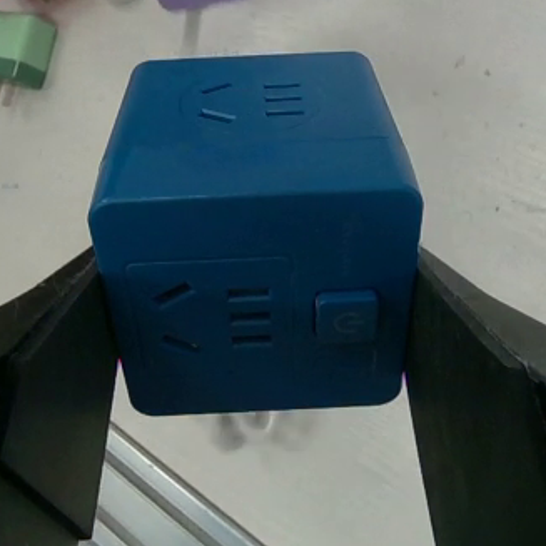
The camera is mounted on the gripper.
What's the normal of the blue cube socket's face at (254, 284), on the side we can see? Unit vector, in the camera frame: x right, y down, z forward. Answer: [0.04, 0.62, -0.79]
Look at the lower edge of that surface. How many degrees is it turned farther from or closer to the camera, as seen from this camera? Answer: 39 degrees farther from the camera
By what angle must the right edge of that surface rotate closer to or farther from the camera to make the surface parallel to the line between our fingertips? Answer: turn it 2 degrees closer to the camera
